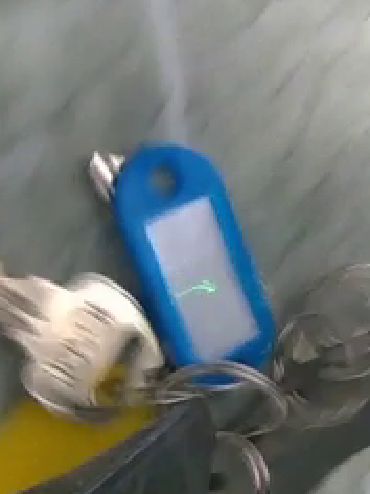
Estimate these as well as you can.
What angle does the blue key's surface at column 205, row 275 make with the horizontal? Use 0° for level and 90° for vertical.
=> 6 degrees
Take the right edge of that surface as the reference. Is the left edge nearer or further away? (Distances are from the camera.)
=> Nearer
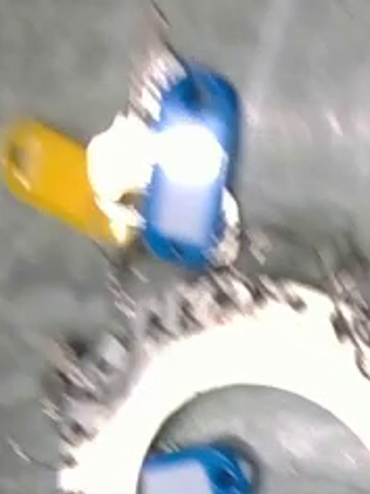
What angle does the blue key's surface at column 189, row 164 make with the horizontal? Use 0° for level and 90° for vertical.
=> 3 degrees
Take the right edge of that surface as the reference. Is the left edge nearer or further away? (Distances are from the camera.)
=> Further away
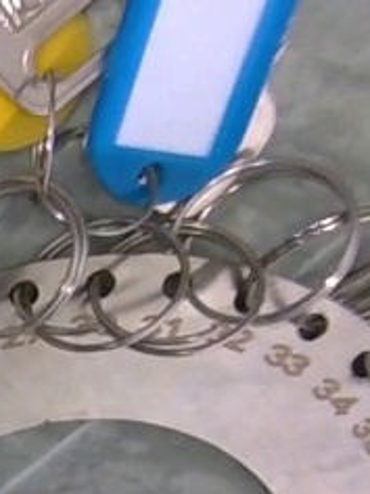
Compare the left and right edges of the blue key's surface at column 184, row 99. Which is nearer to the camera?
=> Left
